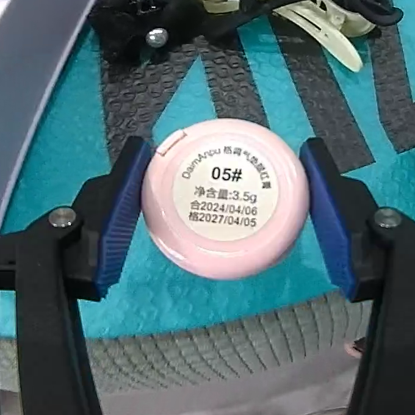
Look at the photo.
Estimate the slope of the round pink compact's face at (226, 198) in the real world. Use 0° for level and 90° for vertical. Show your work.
Normal (right, down, forward): (-0.02, -0.10, -0.99)
Up: (-0.02, -0.17, -0.98)
Result: 4°
